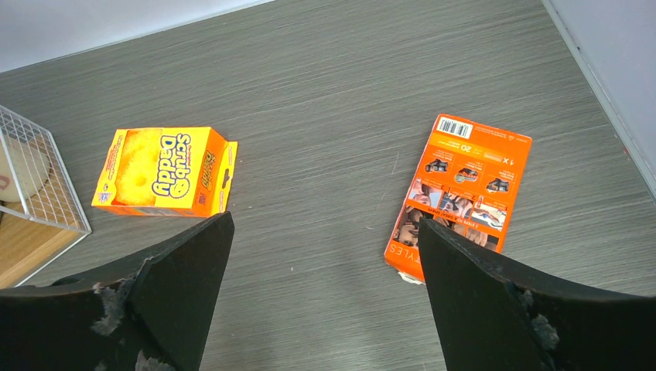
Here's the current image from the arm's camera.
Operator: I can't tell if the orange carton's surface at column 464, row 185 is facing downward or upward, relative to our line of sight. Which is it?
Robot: up
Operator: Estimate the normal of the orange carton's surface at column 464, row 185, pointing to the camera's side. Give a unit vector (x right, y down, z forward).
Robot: x=-0.17, y=-0.34, z=-0.92
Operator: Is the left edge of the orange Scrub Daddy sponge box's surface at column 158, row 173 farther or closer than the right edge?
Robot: farther
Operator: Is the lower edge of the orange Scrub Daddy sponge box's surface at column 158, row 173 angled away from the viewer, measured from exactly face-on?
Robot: no
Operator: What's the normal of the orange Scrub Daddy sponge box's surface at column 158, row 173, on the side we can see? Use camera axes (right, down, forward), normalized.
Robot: x=-0.18, y=-0.34, z=-0.92
